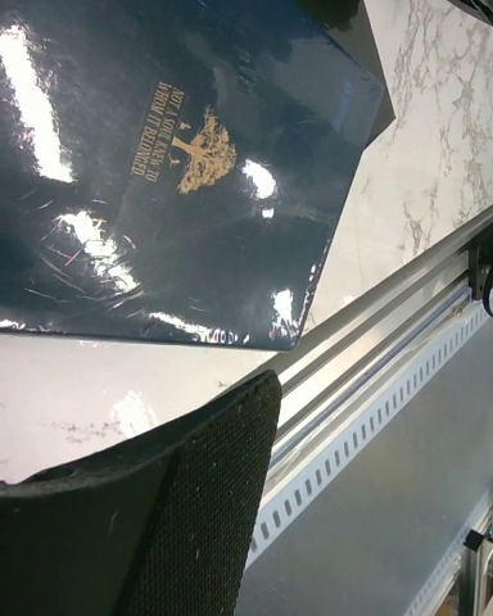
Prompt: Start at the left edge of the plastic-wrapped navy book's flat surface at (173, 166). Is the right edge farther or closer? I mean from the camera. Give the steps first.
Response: Normal (right, down, forward): (0.61, 0.31, -0.73)
Result: Farther.

